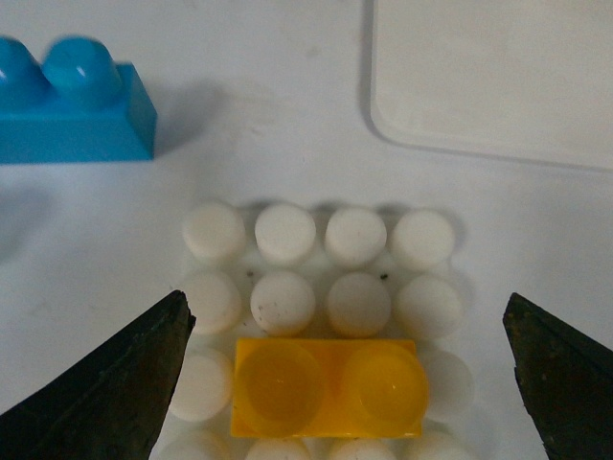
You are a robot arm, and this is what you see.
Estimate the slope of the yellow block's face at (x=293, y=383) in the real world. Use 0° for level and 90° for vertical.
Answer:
4 deg
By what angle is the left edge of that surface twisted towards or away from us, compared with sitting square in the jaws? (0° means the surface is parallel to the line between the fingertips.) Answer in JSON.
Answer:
{"direction": "towards", "degrees": 2}
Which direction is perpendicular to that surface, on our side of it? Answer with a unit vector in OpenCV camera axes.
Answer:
[0.07, -0.44, -0.89]
